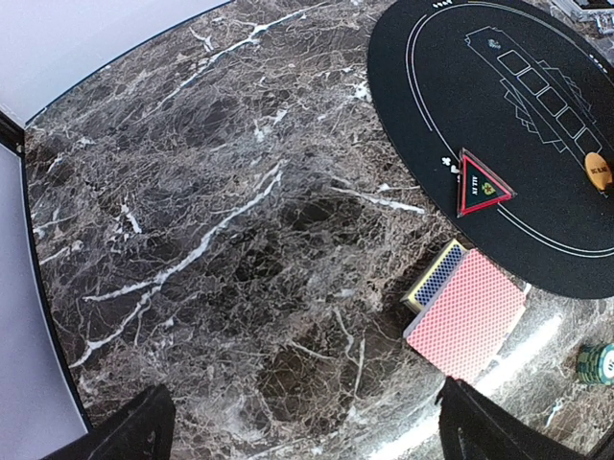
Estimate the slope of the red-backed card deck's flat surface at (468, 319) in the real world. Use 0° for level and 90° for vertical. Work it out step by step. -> Normal (right, down, forward): (-0.03, -0.27, -0.96)
Up: (-0.04, -0.29, -0.96)
Result: 1 degree
